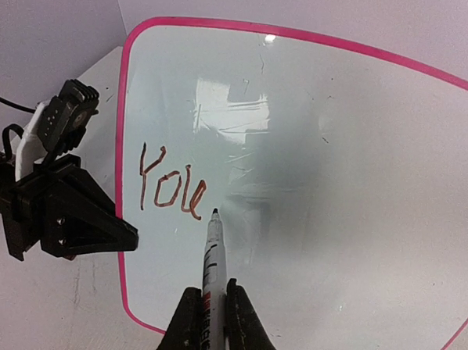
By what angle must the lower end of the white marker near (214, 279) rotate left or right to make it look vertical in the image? Turn it 1° right.
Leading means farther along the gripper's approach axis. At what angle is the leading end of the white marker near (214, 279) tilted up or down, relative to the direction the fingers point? 15° down.
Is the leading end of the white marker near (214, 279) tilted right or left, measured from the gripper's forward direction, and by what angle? 1° right.
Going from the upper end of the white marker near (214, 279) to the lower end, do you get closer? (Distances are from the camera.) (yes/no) Yes.
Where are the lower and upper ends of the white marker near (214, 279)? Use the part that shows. (213, 349) and (215, 208)
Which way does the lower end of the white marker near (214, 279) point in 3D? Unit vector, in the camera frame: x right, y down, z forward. x=0.06, y=0.24, z=-0.97
